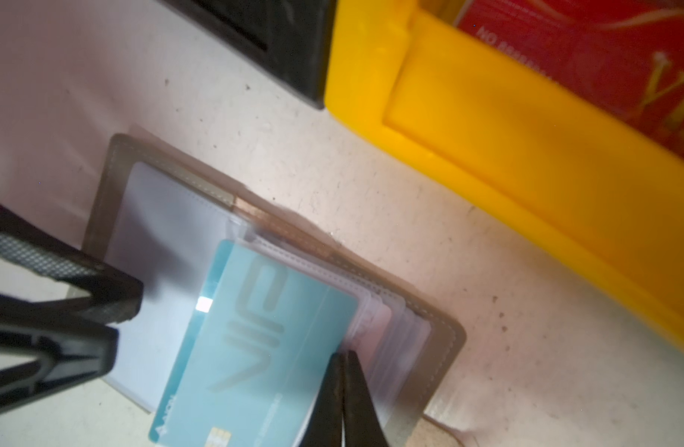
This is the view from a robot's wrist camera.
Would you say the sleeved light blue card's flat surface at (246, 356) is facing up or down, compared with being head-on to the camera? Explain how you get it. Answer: Normal (right, down, forward): (-0.03, 0.14, -0.99)
Result: down
